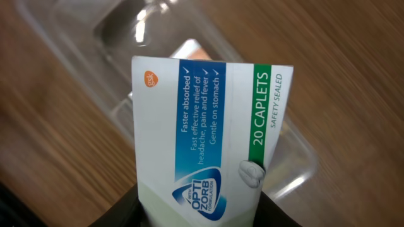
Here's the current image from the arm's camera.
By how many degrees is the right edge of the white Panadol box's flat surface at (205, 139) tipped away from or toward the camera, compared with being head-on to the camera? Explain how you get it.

Normal (right, down, forward): x=-0.05, y=0.13, z=-0.99
Result: 2 degrees toward

